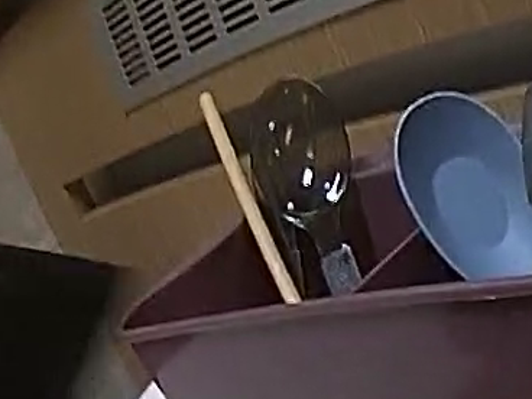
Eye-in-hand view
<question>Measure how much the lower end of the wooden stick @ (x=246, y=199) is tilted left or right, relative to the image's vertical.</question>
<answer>right by 23 degrees</answer>
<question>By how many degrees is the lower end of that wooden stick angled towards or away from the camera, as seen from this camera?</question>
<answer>towards the camera by 36 degrees</answer>
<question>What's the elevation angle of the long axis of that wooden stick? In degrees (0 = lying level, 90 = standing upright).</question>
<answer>43 degrees</answer>
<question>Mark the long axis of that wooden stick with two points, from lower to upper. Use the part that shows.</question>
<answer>(x=294, y=305) and (x=203, y=92)</answer>
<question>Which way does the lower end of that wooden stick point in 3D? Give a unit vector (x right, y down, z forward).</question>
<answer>[0.37, 0.73, -0.57]</answer>
